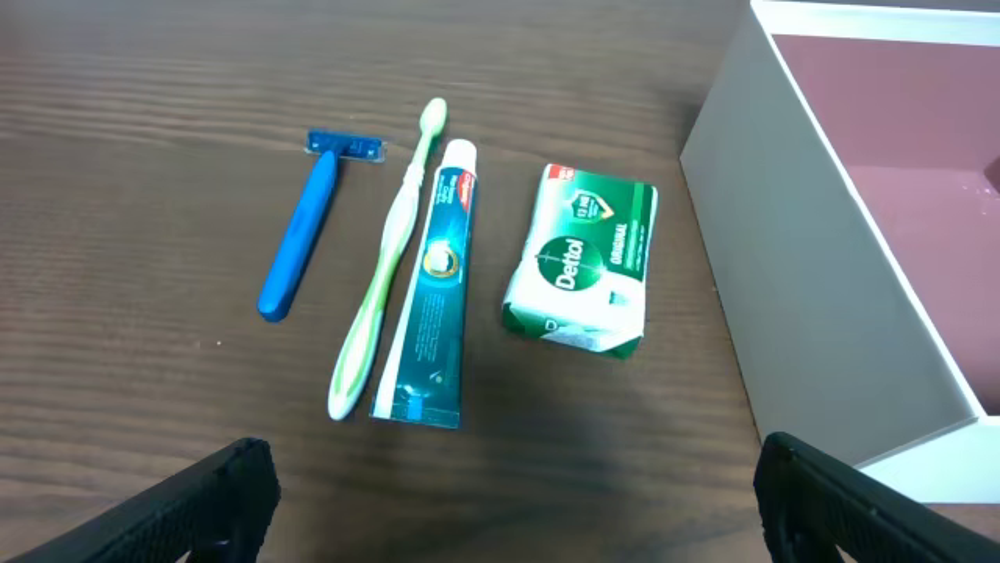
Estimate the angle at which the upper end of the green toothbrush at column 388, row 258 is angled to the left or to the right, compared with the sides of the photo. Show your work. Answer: Ends: upper column 440, row 98; lower column 337, row 420
Result: to the right by 18°
